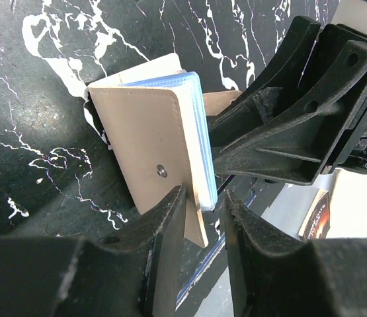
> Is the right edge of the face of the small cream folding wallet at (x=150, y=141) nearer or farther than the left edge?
nearer
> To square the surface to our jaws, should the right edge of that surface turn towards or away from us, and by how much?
turn it away from us by 34°
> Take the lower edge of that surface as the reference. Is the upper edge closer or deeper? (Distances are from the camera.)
closer
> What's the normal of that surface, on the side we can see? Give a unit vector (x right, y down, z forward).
(-0.63, 0.49, -0.60)
